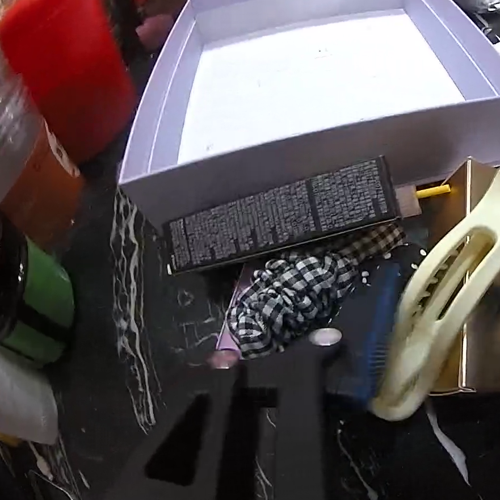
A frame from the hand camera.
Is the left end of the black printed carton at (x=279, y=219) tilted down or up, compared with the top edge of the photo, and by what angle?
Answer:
down by 17 degrees
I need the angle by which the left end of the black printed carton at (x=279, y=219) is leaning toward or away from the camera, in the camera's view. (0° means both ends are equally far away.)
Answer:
away by 30 degrees
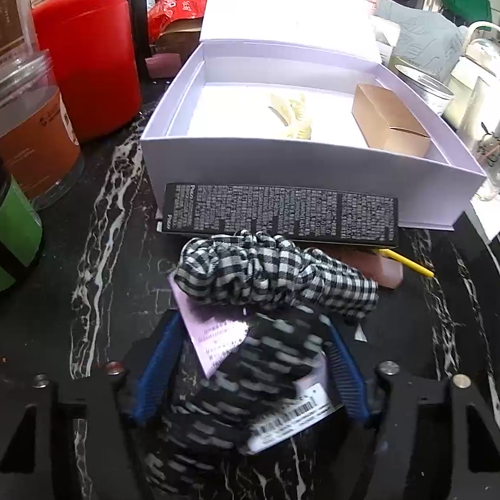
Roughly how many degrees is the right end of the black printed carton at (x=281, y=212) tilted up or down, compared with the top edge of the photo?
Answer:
down by 4 degrees
